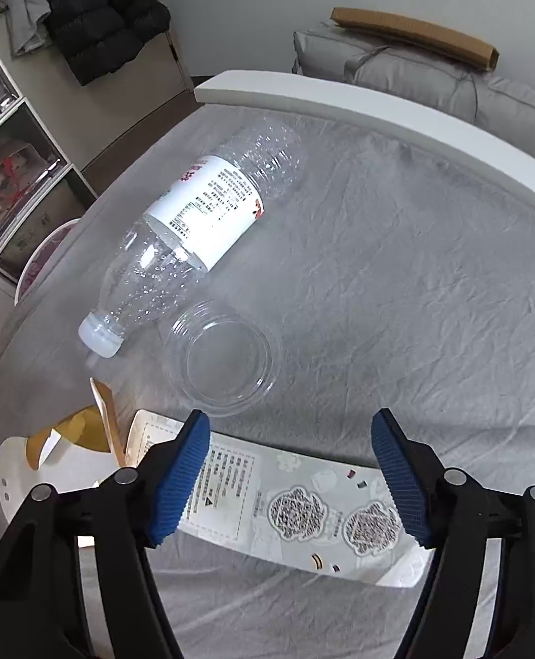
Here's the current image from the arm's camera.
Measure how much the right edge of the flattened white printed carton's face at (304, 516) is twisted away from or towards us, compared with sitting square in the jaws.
10° towards
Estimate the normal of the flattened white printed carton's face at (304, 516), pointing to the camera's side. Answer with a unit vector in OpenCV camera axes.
x=-0.24, y=-0.33, z=-0.91
